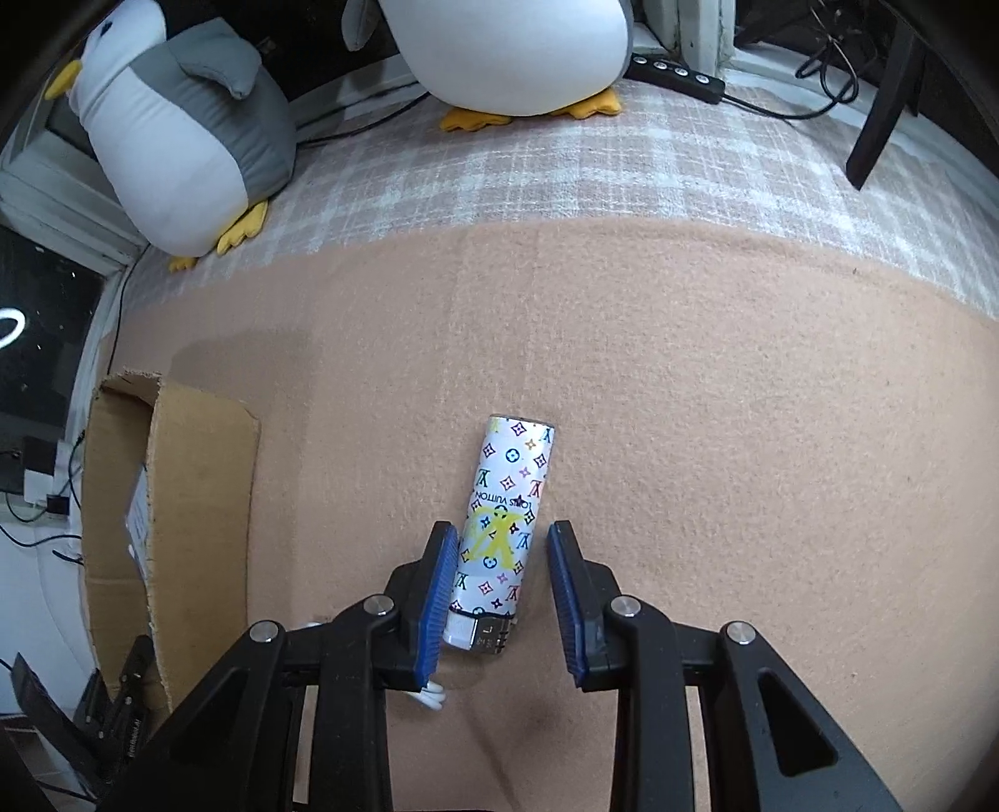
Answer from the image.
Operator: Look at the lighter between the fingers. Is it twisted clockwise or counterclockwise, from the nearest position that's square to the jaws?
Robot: clockwise
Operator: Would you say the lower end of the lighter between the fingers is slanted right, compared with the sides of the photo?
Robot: no
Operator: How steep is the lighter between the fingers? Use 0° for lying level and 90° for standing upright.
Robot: 7 degrees
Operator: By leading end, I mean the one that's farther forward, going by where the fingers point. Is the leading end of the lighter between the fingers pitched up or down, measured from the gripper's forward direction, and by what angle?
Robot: 62 degrees up
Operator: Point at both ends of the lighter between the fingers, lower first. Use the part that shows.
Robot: column 469, row 651 and column 527, row 419
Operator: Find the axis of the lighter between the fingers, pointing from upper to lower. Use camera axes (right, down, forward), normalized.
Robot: [-0.24, 0.93, -0.29]
